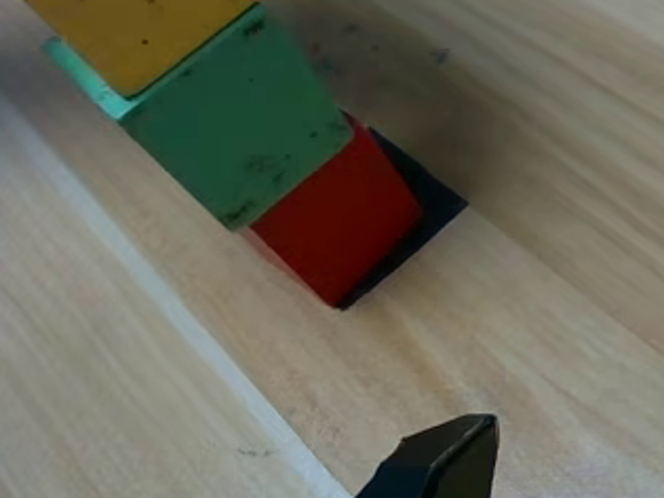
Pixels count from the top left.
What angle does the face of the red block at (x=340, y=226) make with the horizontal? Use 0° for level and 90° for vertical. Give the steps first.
Normal (right, down, forward): (0.52, 0.39, -0.76)
Up: (-0.48, -0.58, -0.66)
Result: 88°
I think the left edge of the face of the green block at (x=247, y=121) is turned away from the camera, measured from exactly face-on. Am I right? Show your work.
Normal (right, down, forward): (0.49, 0.43, -0.75)
Result: no
